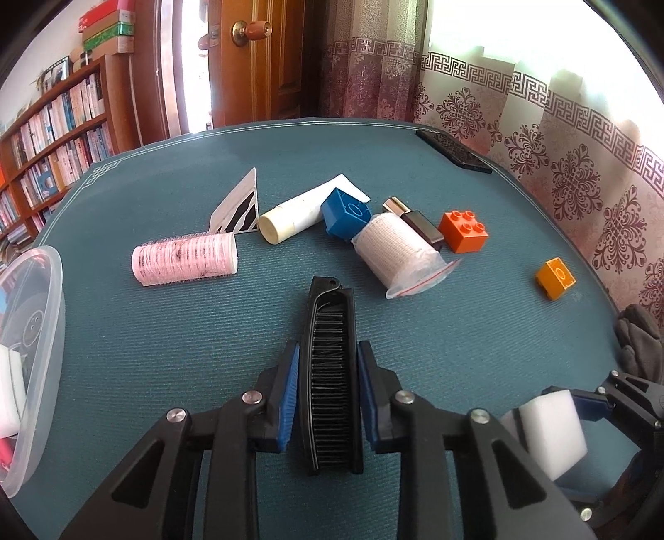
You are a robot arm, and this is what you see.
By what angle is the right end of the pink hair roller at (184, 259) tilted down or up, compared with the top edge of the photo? 9° up
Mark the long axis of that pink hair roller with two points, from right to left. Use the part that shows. (236, 252) and (132, 268)
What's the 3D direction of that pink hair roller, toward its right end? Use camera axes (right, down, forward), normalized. [0.96, -0.11, 0.24]
